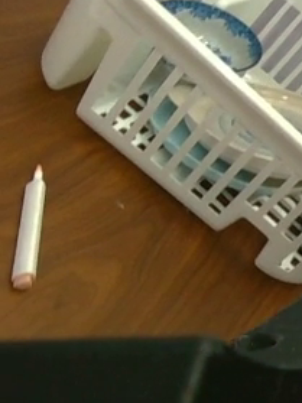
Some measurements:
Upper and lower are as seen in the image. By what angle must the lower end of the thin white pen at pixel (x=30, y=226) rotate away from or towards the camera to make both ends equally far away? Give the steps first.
Ends: lower (x=22, y=289); upper (x=38, y=165)
Axis, upper to lower (right, down, forward): x=0.05, y=0.77, z=-0.64
Result: turn it 38 degrees away from the camera

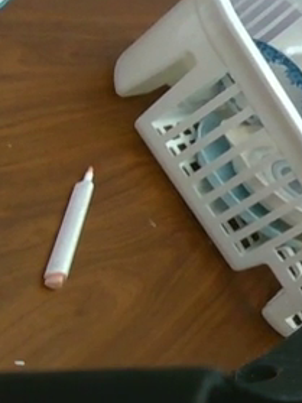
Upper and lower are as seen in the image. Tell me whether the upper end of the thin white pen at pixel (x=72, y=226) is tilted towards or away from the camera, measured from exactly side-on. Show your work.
Ends: upper (x=90, y=166); lower (x=52, y=288)
Axis, lower to upper (right, down, forward): x=0.12, y=-0.74, z=0.67
Result: away

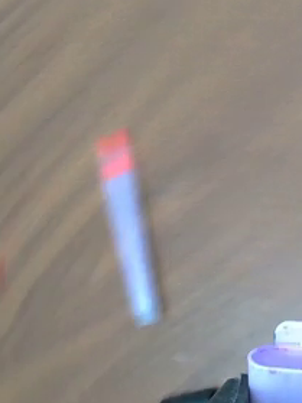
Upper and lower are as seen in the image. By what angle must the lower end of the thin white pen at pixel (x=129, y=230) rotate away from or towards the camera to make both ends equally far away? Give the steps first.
Ends: lower (x=149, y=324); upper (x=108, y=130)
Axis, upper to lower (right, down, forward): x=0.18, y=0.93, z=-0.33
Result: turn it 17 degrees away from the camera

